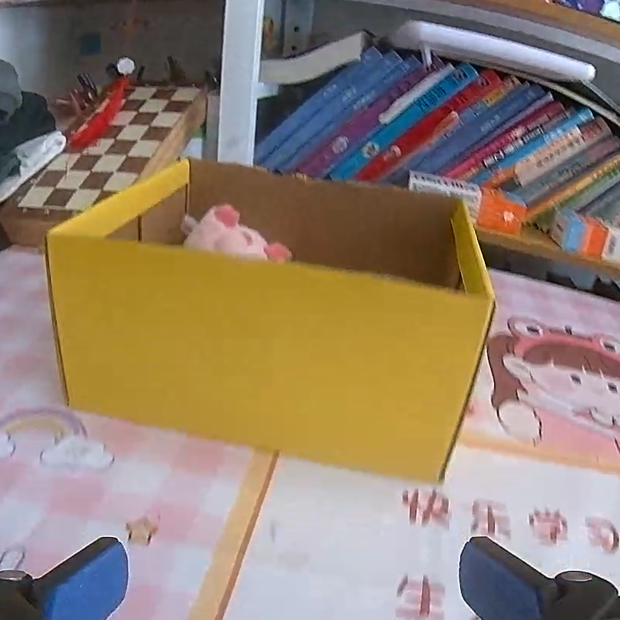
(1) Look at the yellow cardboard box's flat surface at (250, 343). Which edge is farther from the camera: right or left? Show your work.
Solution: Normal (right, down, forward): (-0.15, 0.43, -0.89)
Result: the left edge
